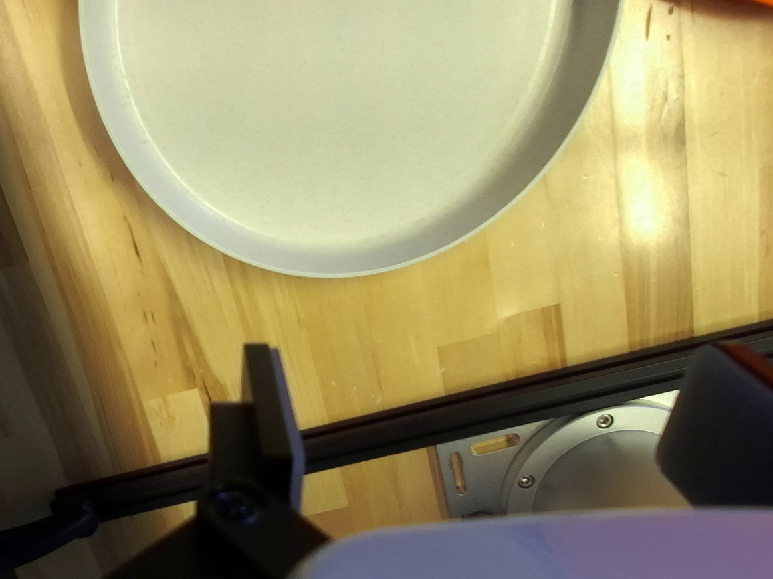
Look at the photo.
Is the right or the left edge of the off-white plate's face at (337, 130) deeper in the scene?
the right edge

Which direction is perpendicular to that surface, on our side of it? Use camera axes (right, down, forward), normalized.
(0.23, 0.23, -0.94)

